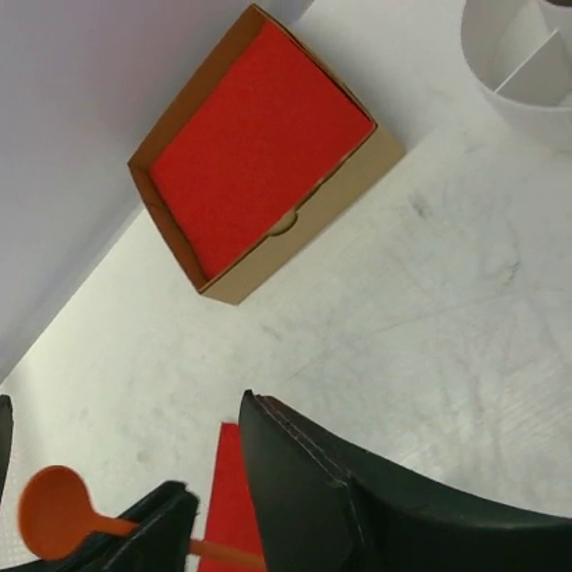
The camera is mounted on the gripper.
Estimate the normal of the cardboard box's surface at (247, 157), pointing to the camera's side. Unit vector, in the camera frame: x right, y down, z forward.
[-0.50, -0.18, -0.85]

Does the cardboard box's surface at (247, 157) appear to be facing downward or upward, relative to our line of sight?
Up

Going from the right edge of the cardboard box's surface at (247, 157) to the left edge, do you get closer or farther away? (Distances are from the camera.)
Farther away

